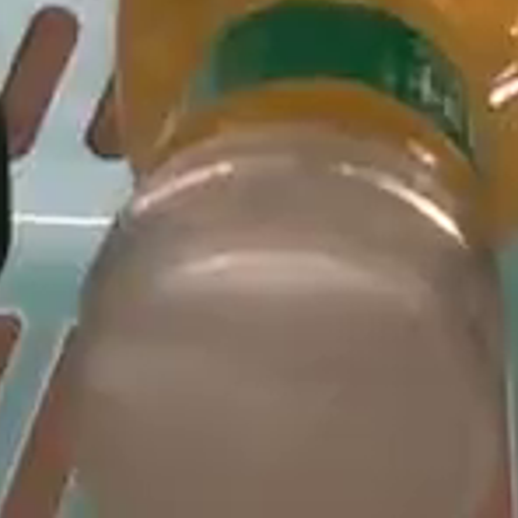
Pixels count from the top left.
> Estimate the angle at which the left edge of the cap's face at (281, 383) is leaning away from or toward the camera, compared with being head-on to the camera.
away by 7 deg
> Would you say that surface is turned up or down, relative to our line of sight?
down
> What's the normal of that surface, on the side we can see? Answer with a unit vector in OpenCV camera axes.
x=-0.13, y=0.42, z=-0.90
